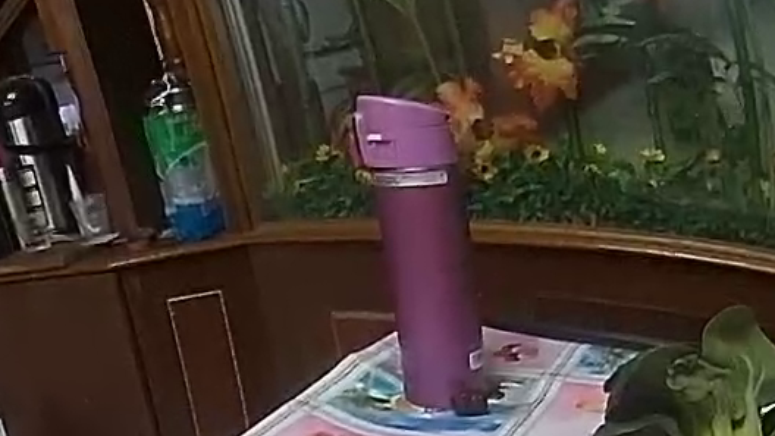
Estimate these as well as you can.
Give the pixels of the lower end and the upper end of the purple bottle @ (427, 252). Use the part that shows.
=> (446, 412) and (398, 94)
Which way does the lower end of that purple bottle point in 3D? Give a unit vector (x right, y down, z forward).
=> (0.12, 0.98, 0.15)
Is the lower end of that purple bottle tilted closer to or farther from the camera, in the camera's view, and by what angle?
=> Farther by 11°
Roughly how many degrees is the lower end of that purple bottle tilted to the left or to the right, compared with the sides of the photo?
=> Right by 9°
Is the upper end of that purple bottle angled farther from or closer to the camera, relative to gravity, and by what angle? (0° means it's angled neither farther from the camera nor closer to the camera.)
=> 0°
